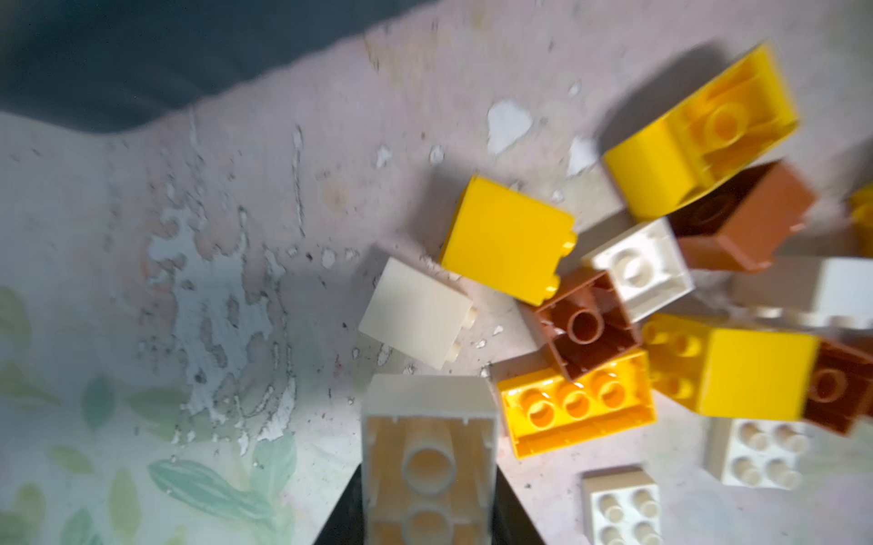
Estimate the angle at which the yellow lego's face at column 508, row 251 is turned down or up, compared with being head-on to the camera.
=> 4° down
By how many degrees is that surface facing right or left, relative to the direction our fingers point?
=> 2° left
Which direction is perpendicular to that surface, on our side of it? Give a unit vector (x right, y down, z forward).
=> x=0.01, y=0.13, z=-0.99
